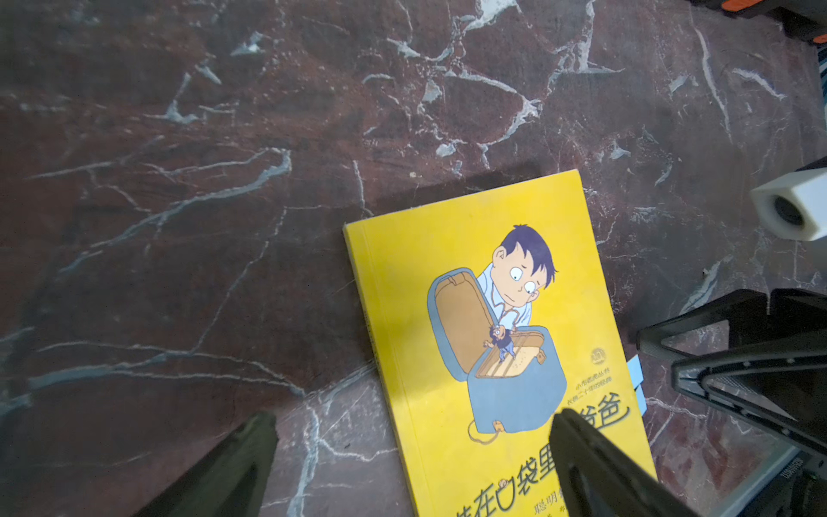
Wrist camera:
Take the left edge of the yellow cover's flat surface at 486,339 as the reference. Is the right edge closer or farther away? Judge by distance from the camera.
farther away
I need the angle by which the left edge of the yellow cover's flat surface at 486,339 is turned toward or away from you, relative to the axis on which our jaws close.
toward by 18°
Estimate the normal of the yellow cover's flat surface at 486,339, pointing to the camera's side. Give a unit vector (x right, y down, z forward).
(0.31, -0.02, -0.95)
